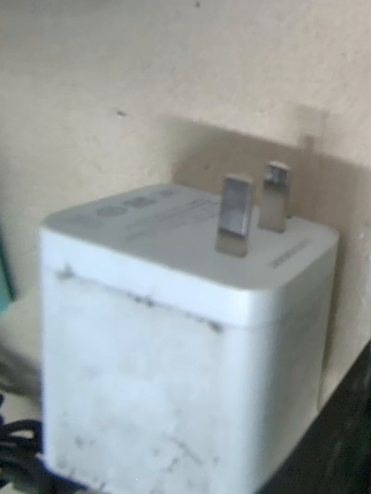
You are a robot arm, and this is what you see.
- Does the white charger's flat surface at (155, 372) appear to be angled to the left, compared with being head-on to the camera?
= yes
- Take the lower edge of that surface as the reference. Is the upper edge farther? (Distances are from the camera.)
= no
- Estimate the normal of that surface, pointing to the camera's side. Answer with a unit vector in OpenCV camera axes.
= x=-0.68, y=0.34, z=-0.65
